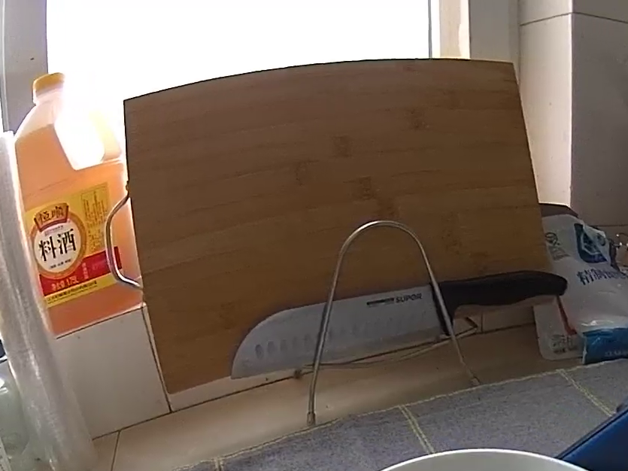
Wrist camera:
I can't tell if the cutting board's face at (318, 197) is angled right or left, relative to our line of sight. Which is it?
Right.
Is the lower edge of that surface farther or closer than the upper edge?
Closer.
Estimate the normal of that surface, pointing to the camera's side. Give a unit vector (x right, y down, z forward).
[0.18, -0.17, -0.97]
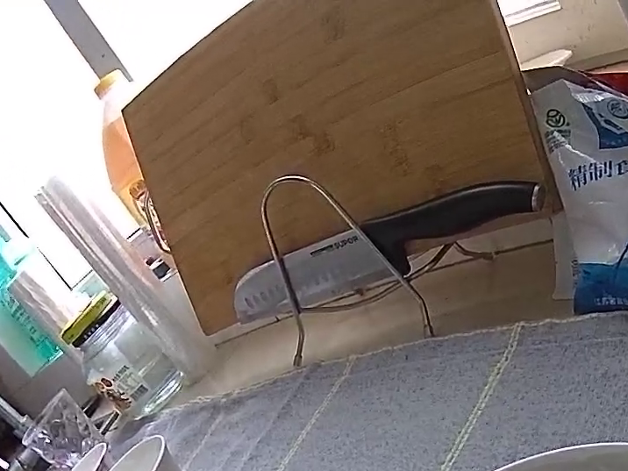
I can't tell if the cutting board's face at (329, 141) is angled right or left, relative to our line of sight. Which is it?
Left.
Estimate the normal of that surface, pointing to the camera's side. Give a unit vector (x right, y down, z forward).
[-0.62, 0.20, -0.76]
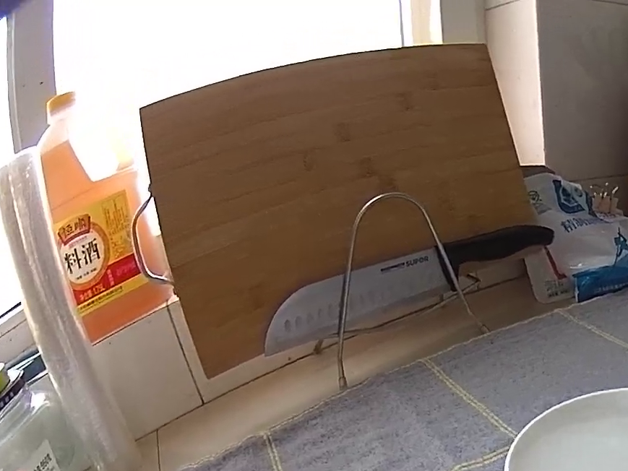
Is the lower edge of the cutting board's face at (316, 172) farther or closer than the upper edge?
Closer.
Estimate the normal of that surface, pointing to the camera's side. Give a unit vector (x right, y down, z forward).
[0.22, -0.21, -0.95]
